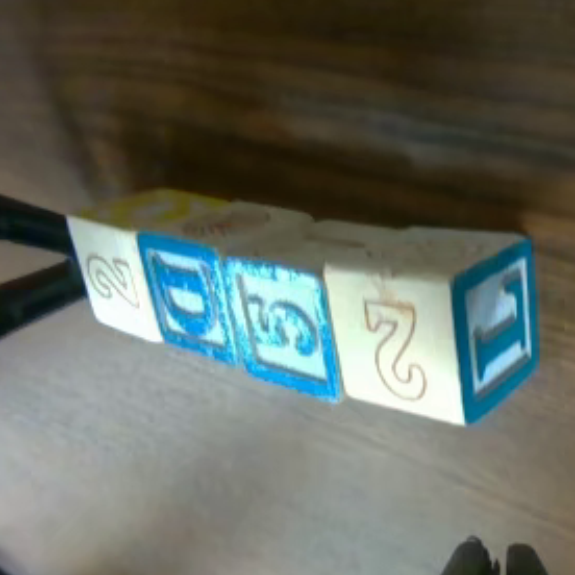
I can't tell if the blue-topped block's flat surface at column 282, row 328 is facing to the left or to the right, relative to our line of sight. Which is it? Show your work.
Normal (right, down, forward): (-0.71, 0.36, -0.61)
Result: Left
